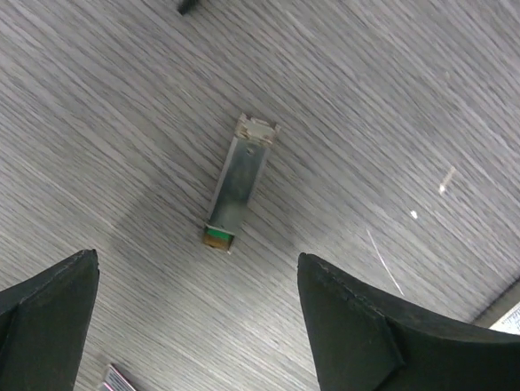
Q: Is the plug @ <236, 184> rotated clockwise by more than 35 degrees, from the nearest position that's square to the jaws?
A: No.
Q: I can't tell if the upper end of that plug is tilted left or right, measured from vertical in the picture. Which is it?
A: Right.
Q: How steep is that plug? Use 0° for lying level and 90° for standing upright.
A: 3 degrees.
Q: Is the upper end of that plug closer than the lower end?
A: Yes.
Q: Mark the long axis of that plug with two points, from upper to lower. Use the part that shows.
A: <259, 118> and <214, 248>
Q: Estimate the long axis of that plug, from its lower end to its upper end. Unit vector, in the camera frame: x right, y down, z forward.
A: x=0.33, y=-0.90, z=-0.27
